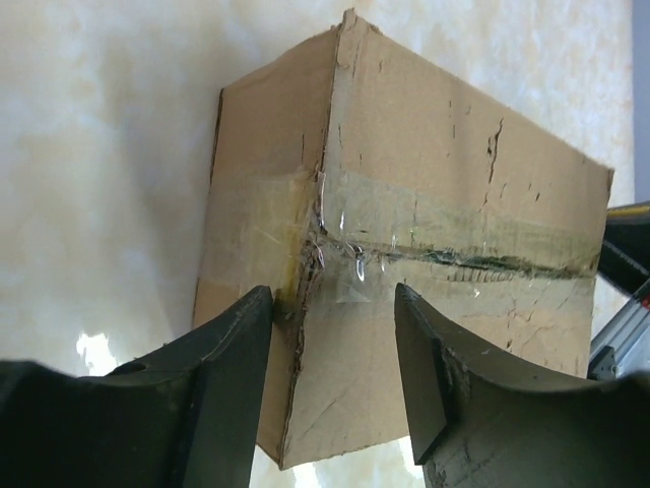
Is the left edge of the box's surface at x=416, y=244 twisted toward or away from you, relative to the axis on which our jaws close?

toward me

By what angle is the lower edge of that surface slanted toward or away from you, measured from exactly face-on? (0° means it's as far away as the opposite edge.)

away from me by 7 degrees

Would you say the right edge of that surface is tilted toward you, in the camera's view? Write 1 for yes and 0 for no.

0

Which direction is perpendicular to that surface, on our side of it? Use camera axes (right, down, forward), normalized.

[0.59, 0.08, -0.80]

